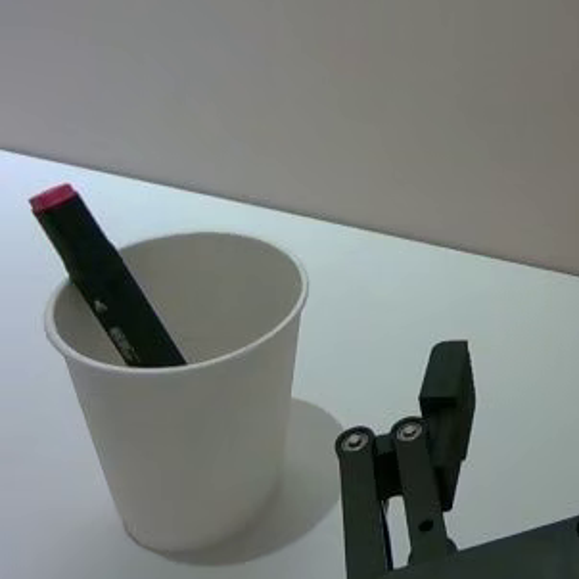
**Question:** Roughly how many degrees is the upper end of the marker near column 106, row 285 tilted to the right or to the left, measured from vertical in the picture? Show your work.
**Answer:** Ends: upper column 46, row 191; lower column 164, row 375
Result: left by 33°

